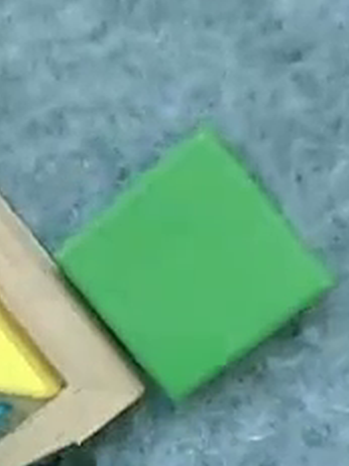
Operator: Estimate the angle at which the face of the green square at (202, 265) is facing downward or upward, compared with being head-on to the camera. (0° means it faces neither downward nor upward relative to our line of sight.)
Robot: 6 degrees down
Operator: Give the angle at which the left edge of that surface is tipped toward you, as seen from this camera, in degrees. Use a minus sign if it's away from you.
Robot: -6
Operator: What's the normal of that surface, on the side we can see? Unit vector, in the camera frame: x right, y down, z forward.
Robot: x=-0.14, y=0.07, z=-0.99
